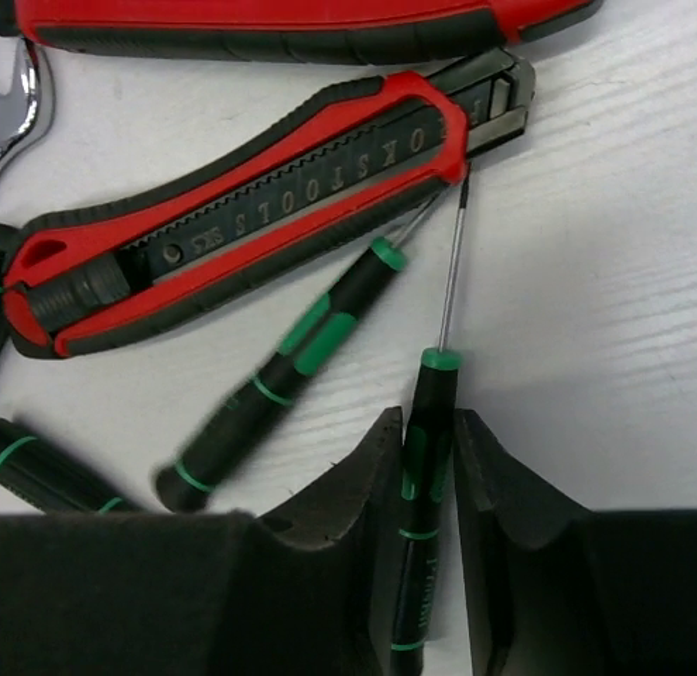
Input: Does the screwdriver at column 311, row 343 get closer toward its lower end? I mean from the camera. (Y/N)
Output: N
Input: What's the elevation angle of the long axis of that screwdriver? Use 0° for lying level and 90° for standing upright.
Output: 4 deg
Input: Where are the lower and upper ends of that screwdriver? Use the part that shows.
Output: column 170, row 510 and column 440, row 192
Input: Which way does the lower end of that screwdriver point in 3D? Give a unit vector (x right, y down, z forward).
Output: x=-0.61, y=0.71, z=0.33
